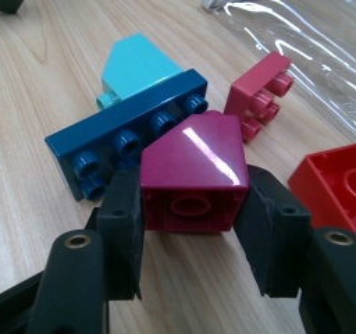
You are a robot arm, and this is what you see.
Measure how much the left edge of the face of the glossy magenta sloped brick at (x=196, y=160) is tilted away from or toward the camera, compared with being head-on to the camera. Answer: 6° toward the camera.
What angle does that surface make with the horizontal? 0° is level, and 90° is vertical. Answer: 3°.
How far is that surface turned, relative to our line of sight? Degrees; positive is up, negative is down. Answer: 33
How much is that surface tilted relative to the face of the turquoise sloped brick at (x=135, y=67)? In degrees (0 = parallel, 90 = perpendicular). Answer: 3°.
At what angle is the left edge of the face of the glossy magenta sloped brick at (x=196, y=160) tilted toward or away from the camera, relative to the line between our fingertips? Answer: 0°.
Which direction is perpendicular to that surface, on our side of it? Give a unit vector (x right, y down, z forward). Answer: [0.04, -0.52, -0.85]
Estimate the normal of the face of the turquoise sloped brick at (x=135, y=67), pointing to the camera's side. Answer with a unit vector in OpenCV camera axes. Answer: [0.08, -0.55, -0.83]
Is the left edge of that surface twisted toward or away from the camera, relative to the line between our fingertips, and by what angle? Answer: 2° toward the camera.
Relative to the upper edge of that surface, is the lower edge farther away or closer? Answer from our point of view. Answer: Closer.
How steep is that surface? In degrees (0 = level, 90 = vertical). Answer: 0°.
